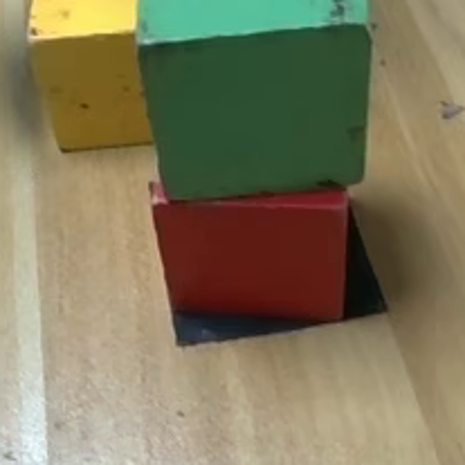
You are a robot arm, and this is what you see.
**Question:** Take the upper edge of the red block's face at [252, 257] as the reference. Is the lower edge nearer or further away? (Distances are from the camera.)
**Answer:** further away

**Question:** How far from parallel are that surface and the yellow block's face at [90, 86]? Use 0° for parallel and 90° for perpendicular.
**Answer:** 6 deg

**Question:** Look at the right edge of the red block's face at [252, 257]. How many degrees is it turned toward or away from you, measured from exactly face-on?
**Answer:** toward by 3 deg

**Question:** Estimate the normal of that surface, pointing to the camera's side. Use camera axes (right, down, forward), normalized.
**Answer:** [-0.05, 0.74, -0.67]

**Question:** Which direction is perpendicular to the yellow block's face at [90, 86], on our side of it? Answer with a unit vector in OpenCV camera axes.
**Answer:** [0.05, 0.73, -0.68]

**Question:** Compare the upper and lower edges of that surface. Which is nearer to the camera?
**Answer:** upper

